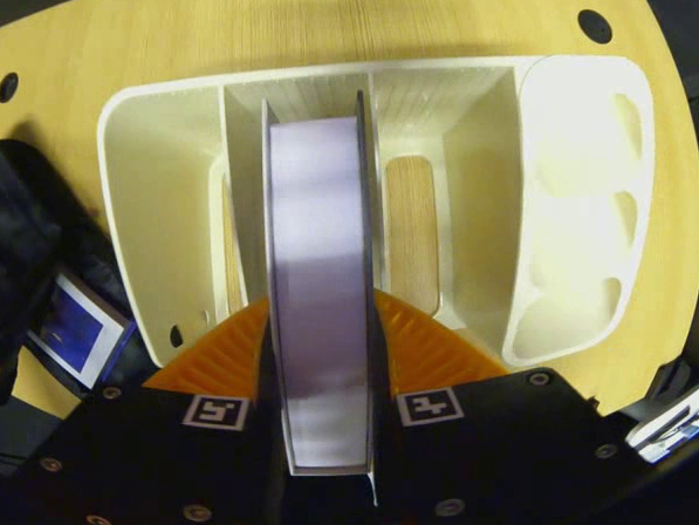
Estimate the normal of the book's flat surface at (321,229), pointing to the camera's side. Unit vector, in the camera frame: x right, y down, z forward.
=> [0.09, 0.14, -0.99]
